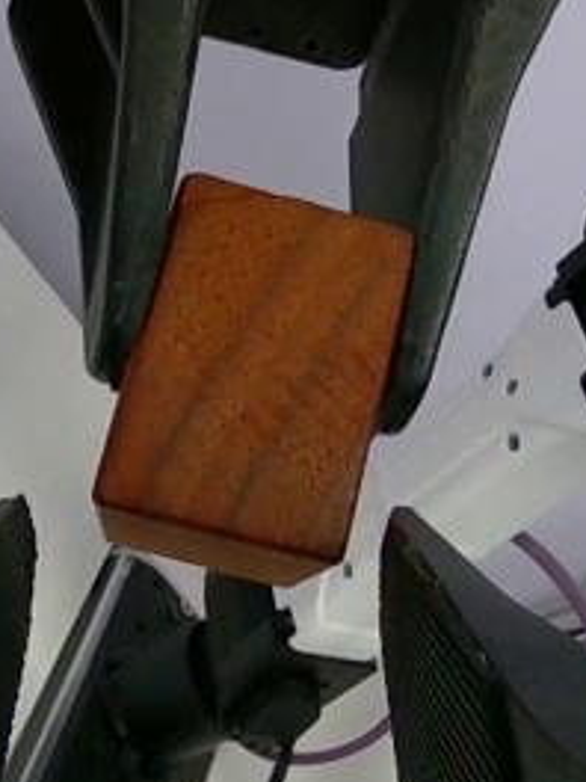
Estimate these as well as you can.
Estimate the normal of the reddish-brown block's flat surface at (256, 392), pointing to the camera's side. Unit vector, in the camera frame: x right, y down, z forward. [0.13, -0.22, -0.97]
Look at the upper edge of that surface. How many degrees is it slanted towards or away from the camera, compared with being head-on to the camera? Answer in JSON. {"direction": "away", "degrees": 13}
